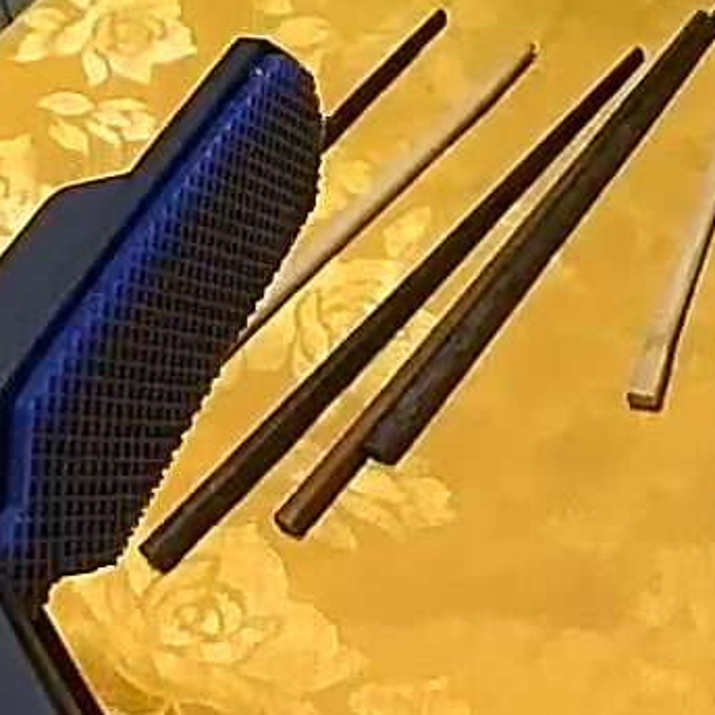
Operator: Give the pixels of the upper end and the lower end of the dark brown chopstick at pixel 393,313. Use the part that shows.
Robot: 637,51 and 150,564
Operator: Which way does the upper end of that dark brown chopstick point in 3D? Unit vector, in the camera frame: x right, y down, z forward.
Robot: x=0.62, y=-0.66, z=0.42
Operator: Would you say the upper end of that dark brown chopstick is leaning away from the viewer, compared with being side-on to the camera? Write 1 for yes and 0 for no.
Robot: 1
